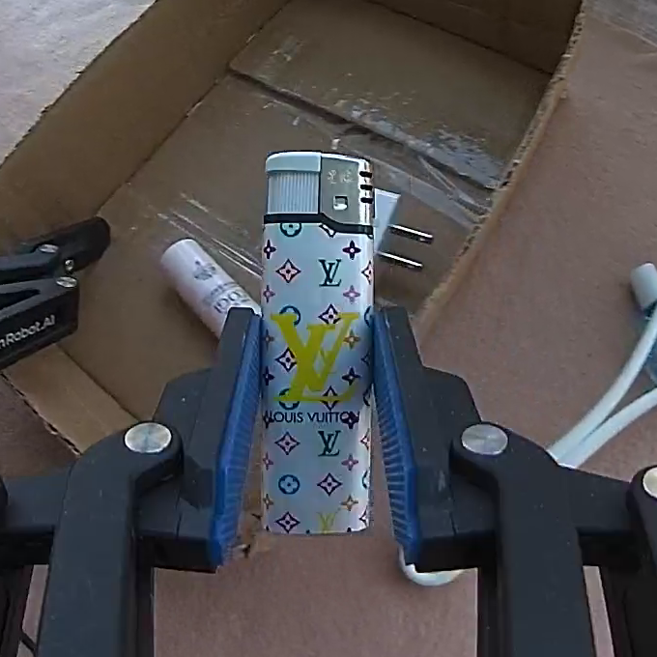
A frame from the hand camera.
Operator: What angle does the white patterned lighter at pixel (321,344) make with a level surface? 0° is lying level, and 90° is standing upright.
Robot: 18 degrees
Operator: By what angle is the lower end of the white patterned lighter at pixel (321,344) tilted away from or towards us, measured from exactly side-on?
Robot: 3 degrees away from us
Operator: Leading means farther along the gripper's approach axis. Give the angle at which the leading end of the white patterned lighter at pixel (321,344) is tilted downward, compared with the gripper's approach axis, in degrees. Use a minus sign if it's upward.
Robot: -62
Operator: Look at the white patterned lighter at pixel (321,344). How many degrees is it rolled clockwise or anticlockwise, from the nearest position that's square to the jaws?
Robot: 2 degrees clockwise
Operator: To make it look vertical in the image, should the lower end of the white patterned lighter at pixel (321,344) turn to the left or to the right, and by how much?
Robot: Turn it 2 degrees to the right
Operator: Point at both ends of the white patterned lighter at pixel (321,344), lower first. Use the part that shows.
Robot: (314,535) and (326,151)
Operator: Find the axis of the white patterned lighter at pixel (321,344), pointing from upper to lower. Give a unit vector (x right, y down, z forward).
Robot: (-0.03, 1.00, 0.03)
